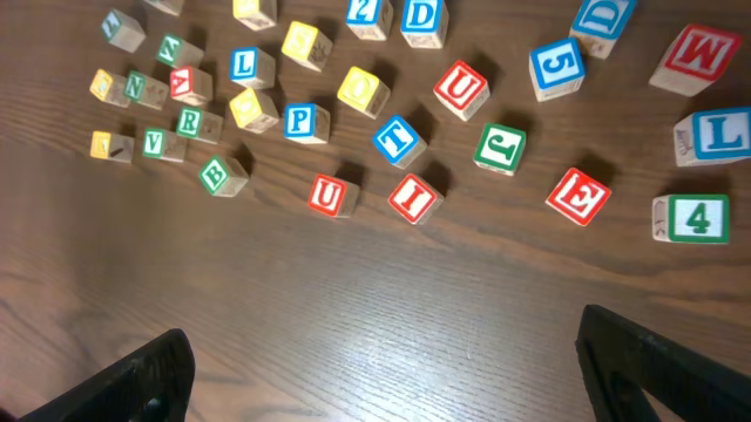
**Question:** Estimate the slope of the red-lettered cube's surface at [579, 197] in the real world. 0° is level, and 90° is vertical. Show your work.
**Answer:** Normal (right, down, forward): x=-0.36, y=-0.02, z=-0.93
Up: x=-0.36, y=-0.03, z=-0.93
Result: 0 degrees.

